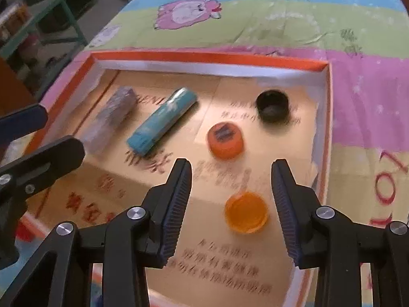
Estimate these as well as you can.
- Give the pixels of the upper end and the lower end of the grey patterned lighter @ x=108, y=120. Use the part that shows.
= x=133, y=88 and x=86, y=151
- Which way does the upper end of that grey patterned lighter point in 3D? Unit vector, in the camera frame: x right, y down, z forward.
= [0.43, -0.82, 0.37]
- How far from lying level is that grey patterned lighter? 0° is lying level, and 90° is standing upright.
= 1°
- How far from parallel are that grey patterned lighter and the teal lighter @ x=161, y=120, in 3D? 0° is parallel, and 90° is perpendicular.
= 12°
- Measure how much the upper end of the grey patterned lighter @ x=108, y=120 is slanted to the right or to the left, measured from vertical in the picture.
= 37° to the right
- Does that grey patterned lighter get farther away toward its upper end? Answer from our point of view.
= yes
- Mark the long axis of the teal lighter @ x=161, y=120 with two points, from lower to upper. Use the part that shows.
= x=132, y=152 and x=192, y=90
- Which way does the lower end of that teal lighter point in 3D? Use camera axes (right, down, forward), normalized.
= [-0.60, 0.74, -0.30]
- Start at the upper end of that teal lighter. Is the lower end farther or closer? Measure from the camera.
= closer
